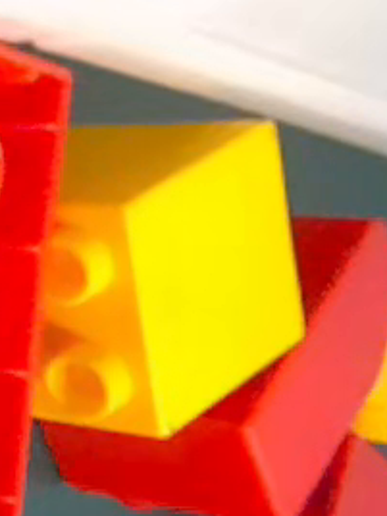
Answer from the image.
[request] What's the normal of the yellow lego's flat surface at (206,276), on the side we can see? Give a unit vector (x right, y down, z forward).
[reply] [0.86, 0.04, -0.51]
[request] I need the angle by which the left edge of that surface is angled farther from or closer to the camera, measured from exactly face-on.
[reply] closer to the camera by 60 deg
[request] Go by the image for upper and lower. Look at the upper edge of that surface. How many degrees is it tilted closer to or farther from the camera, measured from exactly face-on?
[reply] closer to the camera by 5 deg
